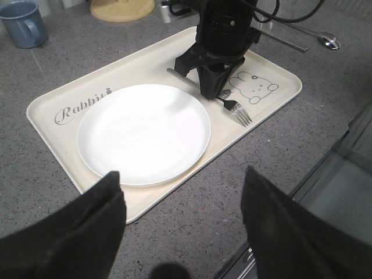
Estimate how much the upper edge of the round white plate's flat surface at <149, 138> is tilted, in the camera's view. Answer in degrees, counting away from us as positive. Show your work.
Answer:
Normal (right, down, forward): [-0.03, -0.62, -0.79]
Result: 39
